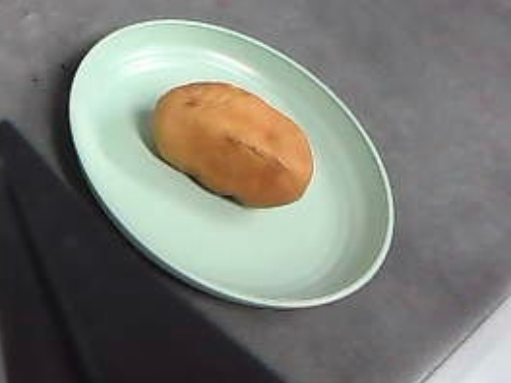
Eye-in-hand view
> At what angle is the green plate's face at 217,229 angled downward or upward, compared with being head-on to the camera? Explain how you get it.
Normal (right, down, forward): (0.42, -0.54, -0.74)
Result: Up by 33°
